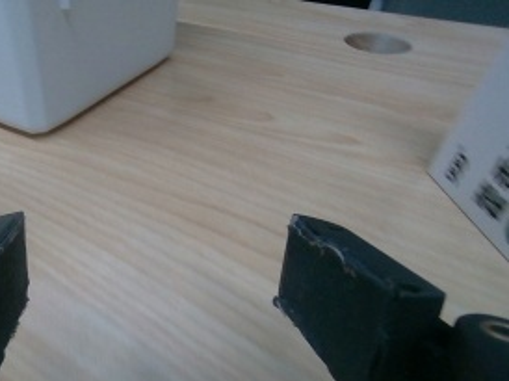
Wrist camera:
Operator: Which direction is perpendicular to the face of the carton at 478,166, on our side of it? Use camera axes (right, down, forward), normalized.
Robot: (-0.96, 0.03, -0.27)
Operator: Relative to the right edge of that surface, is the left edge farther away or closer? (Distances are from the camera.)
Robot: Farther away.
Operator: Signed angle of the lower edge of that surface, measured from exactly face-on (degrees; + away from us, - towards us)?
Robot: 0
